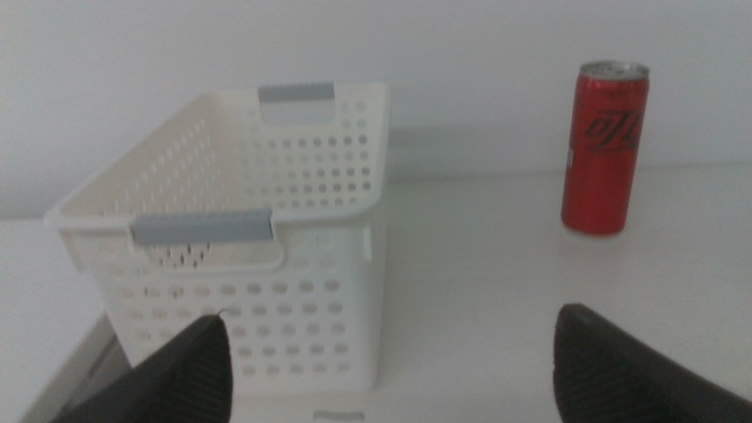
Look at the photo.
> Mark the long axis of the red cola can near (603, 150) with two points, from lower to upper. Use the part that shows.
(590, 234) and (616, 62)
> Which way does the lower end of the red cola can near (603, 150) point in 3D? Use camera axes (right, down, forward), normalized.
x=0.12, y=0.81, z=0.57
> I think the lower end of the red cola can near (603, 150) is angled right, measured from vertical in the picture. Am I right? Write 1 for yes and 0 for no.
0
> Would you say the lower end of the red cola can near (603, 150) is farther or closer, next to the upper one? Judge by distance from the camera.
farther
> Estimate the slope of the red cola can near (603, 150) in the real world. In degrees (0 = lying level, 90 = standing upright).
81 deg
